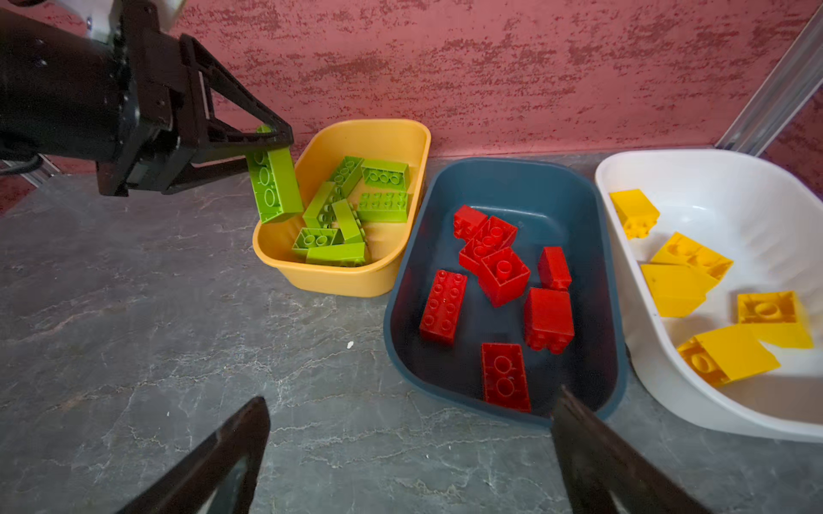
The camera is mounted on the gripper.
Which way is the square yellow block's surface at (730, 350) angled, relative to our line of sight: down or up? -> up
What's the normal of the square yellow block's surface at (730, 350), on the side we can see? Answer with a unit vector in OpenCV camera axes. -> (-0.08, -0.59, -0.80)
